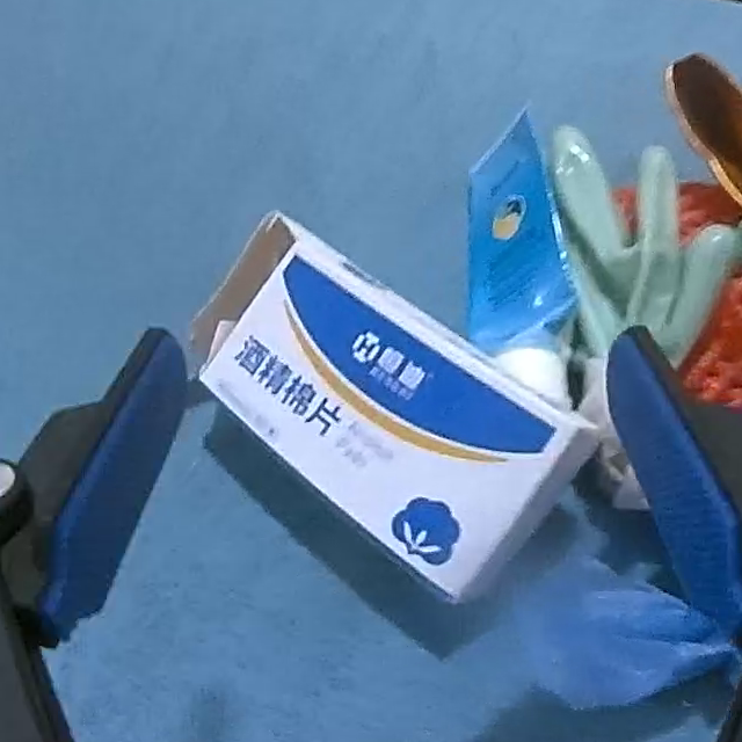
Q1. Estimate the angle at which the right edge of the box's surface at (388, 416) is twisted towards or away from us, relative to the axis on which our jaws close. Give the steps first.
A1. Normal (right, down, forward): [-0.46, -0.21, -0.86]
Line between the fingertips: [1.00, 0.01, -0.02]
Result: 26 degrees towards.

